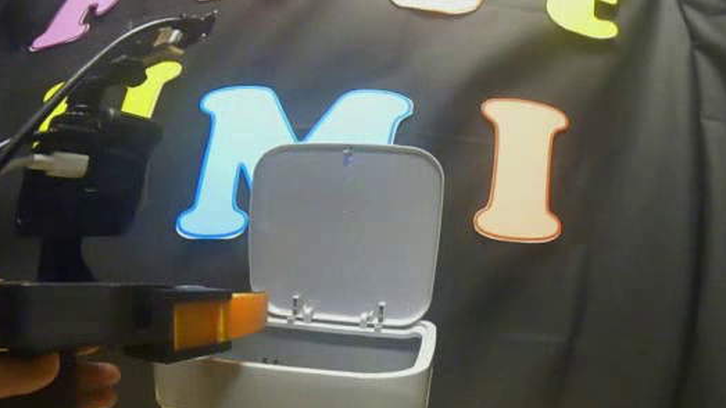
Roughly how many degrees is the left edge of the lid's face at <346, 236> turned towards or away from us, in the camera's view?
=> away by 12 deg
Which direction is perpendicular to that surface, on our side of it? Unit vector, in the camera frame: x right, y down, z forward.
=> [-0.17, -0.02, -0.99]
